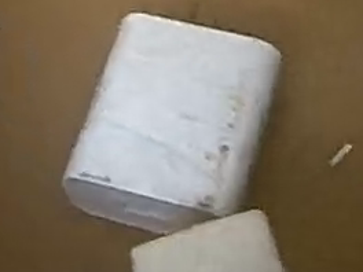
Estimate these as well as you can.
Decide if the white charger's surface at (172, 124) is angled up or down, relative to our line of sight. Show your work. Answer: Normal (right, down, forward): [-0.05, -0.42, -0.91]
Result: up
